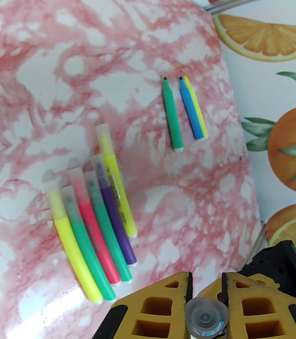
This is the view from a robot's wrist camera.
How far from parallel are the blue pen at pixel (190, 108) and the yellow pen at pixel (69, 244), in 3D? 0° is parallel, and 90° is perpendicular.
11 degrees.

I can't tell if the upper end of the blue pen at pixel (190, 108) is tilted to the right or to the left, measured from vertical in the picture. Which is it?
To the left.

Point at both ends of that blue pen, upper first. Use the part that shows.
(180, 77) and (200, 139)

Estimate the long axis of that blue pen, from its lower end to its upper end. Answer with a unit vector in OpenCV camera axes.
[-0.36, -0.91, -0.20]

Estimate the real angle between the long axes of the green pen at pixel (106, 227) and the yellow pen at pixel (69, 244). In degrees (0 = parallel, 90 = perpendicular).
0 degrees.

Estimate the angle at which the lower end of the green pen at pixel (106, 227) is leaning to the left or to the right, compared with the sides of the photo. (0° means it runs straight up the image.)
To the right by 20 degrees.

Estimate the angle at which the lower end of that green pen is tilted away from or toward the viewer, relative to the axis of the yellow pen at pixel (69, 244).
0 degrees.

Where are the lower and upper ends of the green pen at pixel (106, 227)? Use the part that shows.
(128, 281) and (89, 171)

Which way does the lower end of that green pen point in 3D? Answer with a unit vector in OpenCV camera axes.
[0.26, 0.96, 0.06]

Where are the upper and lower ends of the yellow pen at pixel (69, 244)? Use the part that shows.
(49, 181) and (99, 303)

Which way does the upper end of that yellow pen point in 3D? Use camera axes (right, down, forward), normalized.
[-0.25, -0.97, -0.06]

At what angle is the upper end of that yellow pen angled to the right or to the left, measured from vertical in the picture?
To the left by 22 degrees.

